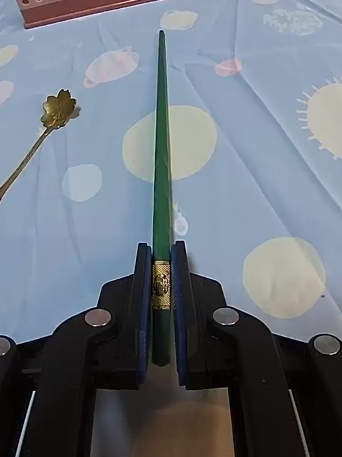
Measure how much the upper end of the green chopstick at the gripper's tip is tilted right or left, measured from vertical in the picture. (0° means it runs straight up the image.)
0°.
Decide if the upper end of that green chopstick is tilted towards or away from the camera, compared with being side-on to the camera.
Away from the camera.
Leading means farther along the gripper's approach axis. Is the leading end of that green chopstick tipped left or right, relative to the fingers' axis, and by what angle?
0°.
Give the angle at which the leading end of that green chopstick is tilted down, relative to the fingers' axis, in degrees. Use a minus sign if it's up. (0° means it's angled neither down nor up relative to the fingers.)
-33
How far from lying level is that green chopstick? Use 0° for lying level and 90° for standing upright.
4°.
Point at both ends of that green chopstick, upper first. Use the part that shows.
(x=161, y=30) and (x=163, y=365)
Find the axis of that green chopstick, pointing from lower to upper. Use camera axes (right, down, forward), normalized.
(-0.02, -0.85, 0.53)
